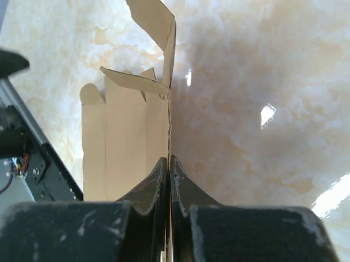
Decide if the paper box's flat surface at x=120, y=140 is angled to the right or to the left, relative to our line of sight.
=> Left
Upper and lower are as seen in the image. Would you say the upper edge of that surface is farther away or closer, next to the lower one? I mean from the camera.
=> Closer
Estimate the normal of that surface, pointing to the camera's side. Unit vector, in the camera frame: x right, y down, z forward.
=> [-0.48, 0.08, -0.87]
